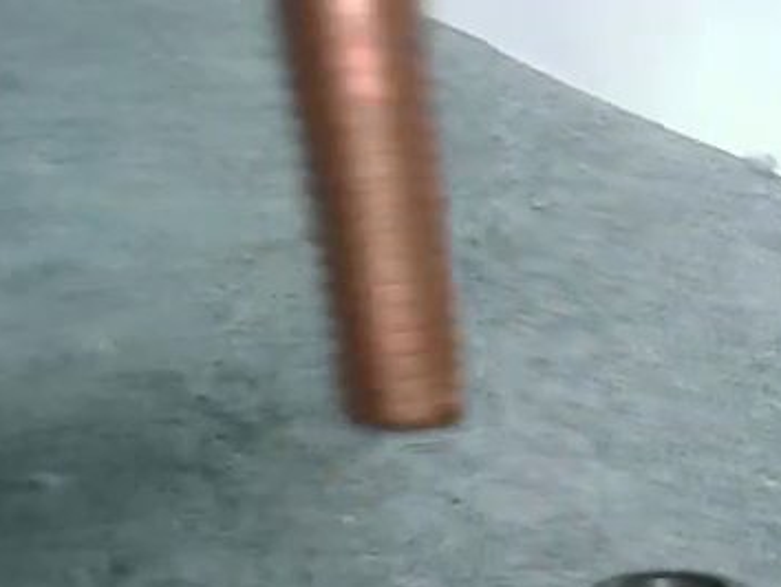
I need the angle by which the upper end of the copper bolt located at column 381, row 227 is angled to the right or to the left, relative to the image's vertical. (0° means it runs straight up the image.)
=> Left by 8°.
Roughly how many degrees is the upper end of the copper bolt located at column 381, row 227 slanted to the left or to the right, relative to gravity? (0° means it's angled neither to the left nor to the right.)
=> Left by 6°.
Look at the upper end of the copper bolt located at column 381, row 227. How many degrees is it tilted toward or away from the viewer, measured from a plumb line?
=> Away by 30°.
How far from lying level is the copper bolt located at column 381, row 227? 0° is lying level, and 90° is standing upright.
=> 60°.
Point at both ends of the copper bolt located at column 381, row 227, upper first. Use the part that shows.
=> column 351, row 0 and column 408, row 428
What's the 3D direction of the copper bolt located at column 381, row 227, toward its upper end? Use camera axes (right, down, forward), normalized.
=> x=-0.09, y=-0.99, z=-0.04
